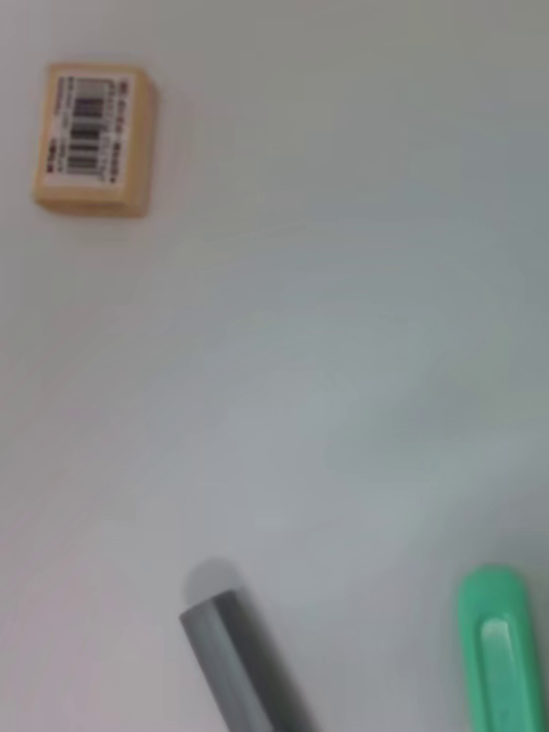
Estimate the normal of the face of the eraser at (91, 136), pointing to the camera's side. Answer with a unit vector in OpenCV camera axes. x=-0.21, y=-0.24, z=-0.95
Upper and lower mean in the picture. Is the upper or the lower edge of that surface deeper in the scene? Upper
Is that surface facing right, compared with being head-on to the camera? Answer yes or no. No
